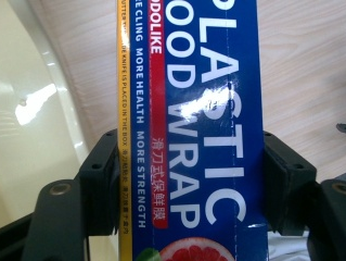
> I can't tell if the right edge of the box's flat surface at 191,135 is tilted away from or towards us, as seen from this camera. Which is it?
Away from us
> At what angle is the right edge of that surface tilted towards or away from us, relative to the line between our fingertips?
Away from us by 4 degrees
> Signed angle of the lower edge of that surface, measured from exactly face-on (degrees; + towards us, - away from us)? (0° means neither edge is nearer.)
6
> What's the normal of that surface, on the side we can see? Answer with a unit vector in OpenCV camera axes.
[0.12, -0.12, -0.99]
